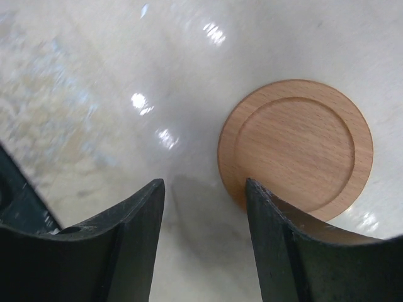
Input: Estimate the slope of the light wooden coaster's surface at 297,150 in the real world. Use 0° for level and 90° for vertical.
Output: 3 degrees
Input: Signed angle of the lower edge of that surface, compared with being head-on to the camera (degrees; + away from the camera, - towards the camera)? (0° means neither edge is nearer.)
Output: 4
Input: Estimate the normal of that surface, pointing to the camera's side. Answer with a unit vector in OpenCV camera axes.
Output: x=-0.21, y=0.07, z=-0.98
